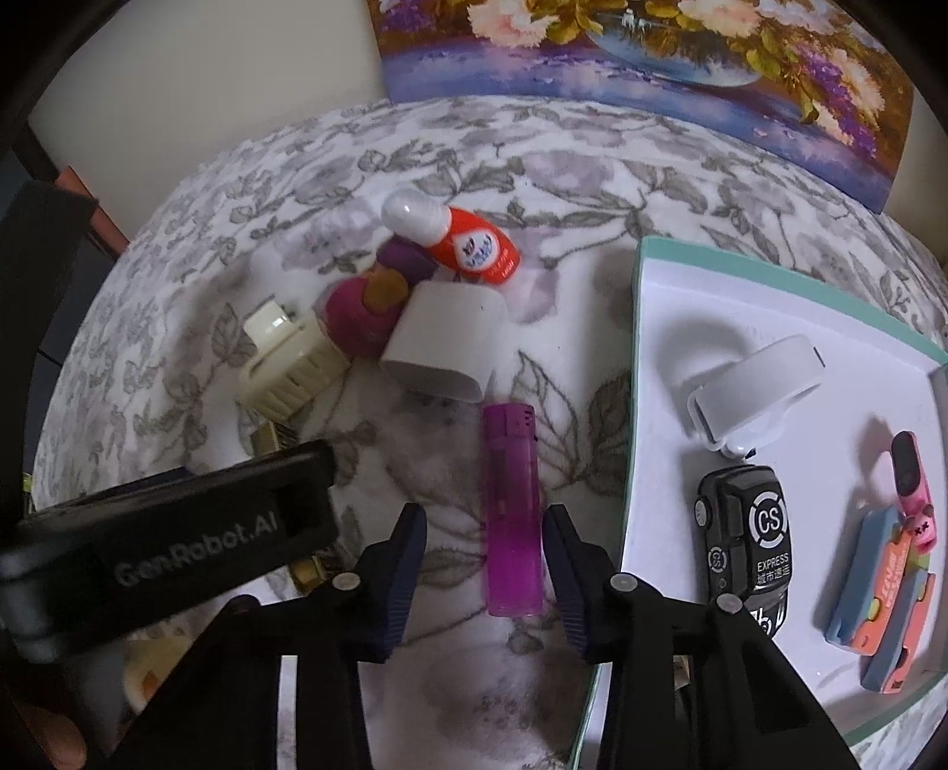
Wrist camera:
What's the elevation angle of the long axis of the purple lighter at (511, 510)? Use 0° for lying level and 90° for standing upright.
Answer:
1°
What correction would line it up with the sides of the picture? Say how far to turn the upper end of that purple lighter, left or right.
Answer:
Turn it right by 3°
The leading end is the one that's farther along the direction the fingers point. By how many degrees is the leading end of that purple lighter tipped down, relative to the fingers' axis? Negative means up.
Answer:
-56
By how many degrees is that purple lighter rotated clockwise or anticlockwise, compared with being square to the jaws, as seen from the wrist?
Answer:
Anticlockwise by 2°
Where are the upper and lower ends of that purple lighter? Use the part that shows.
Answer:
(505, 403) and (515, 616)
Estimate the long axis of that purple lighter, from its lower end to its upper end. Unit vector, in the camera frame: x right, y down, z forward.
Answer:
x=-0.03, y=-0.91, z=0.42
